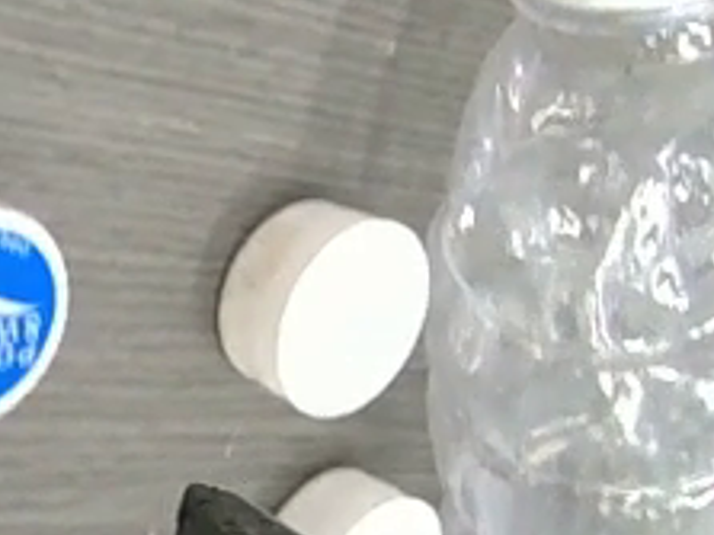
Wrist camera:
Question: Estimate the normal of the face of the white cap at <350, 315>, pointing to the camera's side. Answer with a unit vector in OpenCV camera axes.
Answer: [0.70, 0.32, -0.64]

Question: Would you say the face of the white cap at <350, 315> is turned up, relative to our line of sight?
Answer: No.

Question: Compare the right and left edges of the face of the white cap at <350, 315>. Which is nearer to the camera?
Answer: The left edge.

